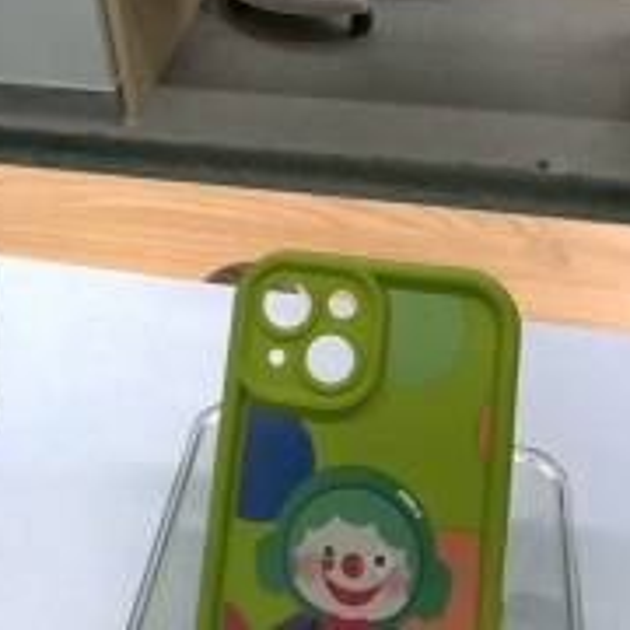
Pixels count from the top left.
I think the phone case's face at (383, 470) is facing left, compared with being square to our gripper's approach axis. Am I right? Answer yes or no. yes
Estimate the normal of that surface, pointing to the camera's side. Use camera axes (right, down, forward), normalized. [-0.09, -0.02, -1.00]
